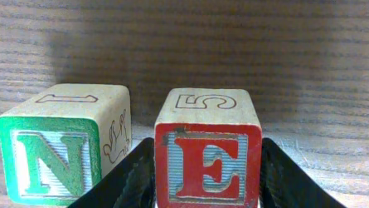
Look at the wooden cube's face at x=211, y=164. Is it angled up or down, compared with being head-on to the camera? down
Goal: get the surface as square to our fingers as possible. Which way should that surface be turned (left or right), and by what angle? turn it right by 1°
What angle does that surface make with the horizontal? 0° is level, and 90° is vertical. 4°
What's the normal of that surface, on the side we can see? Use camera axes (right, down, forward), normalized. [-0.08, 0.31, -0.95]
